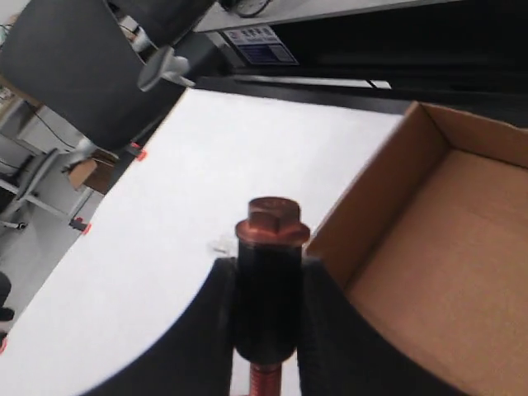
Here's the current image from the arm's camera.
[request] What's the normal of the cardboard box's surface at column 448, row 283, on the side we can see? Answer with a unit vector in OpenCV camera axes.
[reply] [-0.61, -0.51, -0.61]
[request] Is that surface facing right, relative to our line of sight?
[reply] no
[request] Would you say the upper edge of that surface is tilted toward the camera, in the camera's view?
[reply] no
